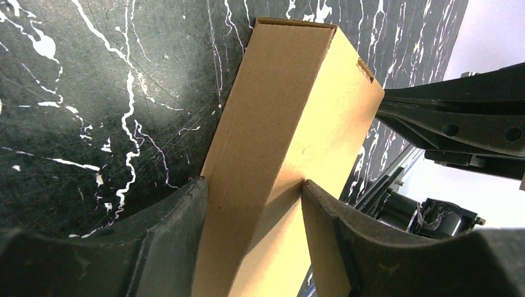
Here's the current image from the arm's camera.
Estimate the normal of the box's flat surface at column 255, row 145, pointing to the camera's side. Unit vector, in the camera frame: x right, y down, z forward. (-0.61, -0.17, -0.77)
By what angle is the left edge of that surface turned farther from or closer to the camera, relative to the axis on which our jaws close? 39° farther from the camera
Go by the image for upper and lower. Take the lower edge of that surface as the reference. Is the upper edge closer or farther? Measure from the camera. farther
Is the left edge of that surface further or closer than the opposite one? further
